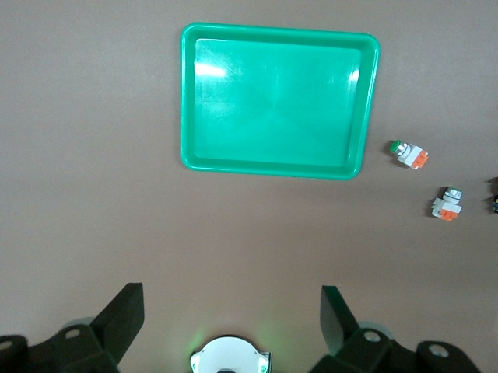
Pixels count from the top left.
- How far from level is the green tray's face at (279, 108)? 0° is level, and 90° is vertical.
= 0 degrees
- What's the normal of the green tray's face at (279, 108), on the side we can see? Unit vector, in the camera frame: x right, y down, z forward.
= [-0.02, 0.29, -0.96]
